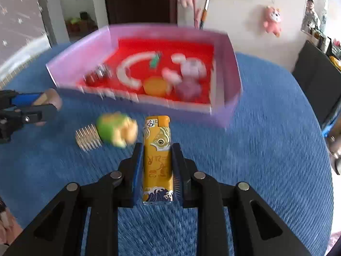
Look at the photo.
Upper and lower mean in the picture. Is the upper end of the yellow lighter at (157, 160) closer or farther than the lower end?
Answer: farther
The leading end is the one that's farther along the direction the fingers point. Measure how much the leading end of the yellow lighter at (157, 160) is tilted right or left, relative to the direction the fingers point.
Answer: 3° left
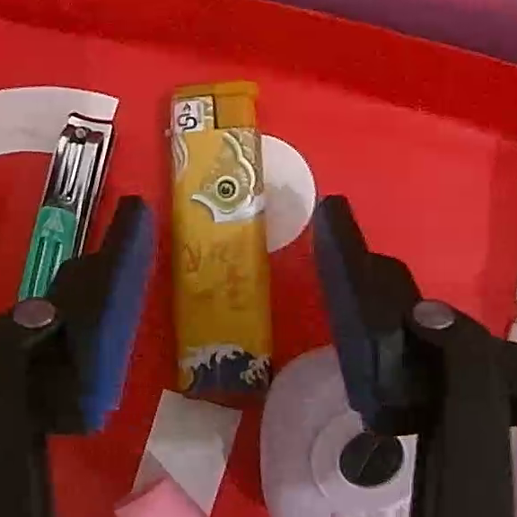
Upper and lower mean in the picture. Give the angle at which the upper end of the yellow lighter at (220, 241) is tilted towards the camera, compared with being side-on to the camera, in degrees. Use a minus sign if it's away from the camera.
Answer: -6
